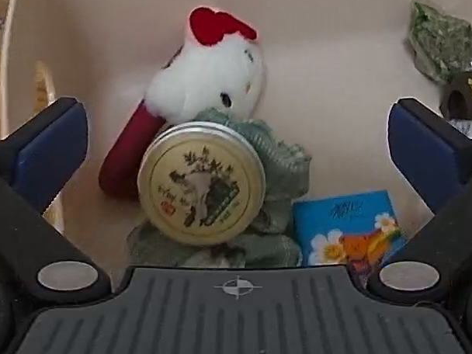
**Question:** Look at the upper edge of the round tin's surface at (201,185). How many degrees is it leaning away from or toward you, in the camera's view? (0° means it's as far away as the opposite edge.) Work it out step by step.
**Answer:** Normal (right, down, forward): [-0.06, 0.21, -0.98]
Result: Toward me by 13 degrees

